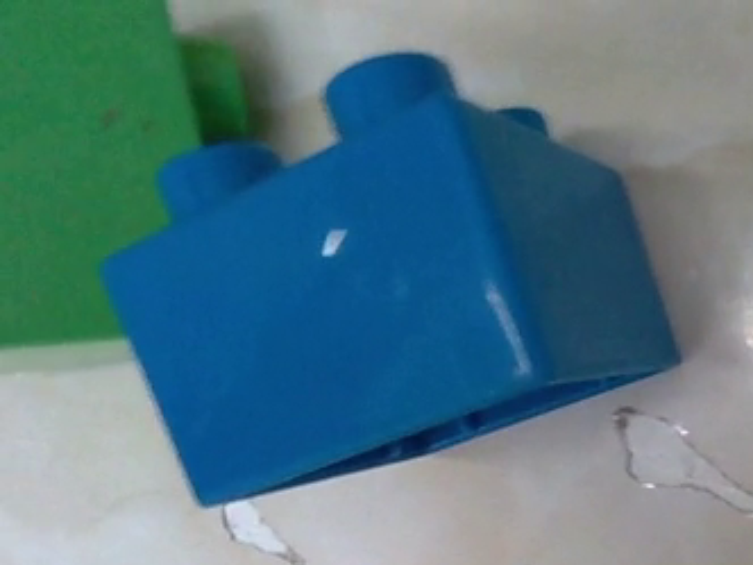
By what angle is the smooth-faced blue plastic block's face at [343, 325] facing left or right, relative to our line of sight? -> left by 36 degrees
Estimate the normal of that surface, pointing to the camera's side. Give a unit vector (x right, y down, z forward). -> x=-0.55, y=-0.02, z=-0.83
